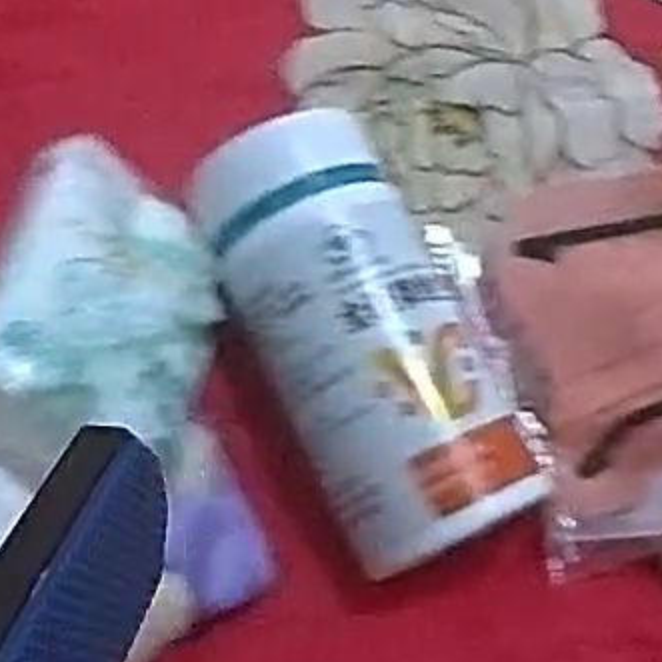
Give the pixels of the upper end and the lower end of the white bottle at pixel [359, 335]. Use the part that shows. [254, 127] and [470, 541]
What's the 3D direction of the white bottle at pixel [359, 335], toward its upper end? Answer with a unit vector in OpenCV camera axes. [-0.44, -0.87, 0.21]
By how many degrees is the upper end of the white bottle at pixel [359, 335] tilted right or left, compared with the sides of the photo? Left by 28°.
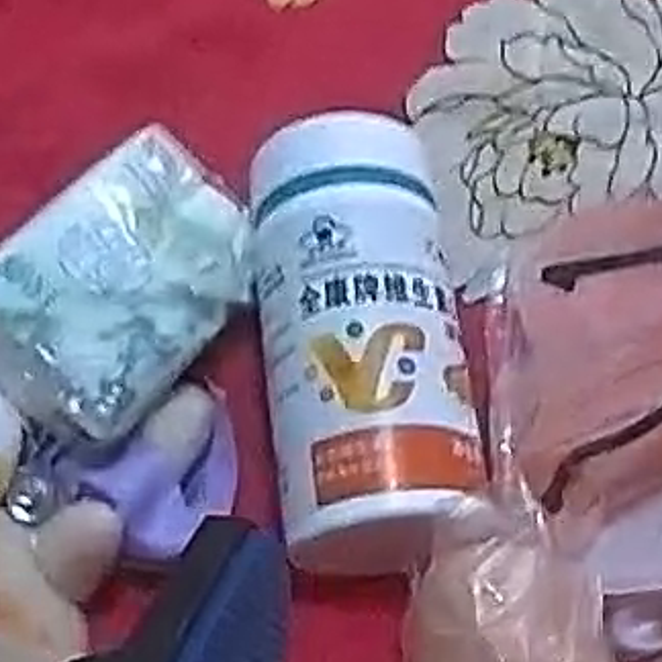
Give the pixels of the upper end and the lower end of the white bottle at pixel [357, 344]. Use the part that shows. [330, 112] and [390, 575]
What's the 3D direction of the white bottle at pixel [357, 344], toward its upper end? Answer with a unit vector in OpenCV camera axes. [-0.10, -0.89, 0.45]
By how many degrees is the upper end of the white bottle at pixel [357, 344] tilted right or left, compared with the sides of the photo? Left by 7°.
